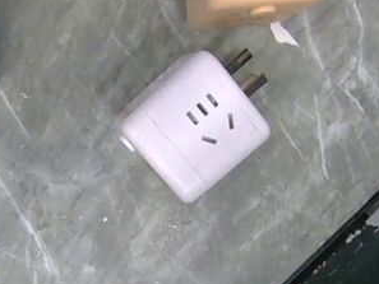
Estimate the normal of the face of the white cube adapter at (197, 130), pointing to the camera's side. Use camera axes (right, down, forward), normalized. (0.22, 0.08, -0.97)
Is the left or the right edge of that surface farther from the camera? Right.
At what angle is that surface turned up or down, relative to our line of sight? Down by 4 deg.
